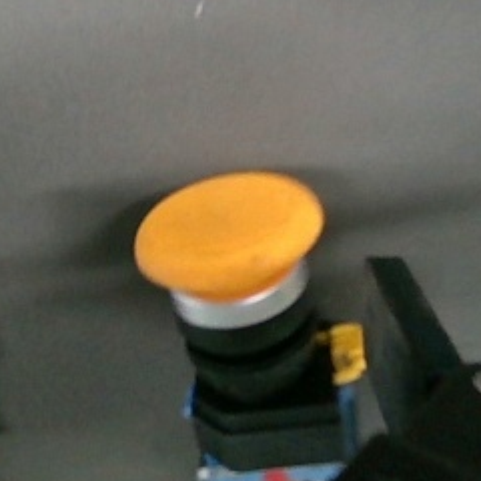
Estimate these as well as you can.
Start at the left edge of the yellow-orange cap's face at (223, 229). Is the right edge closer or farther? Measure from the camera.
Closer.
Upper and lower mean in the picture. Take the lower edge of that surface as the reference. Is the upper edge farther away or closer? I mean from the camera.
Farther away.
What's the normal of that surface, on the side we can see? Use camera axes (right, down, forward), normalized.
x=-0.13, y=-0.72, z=-0.68
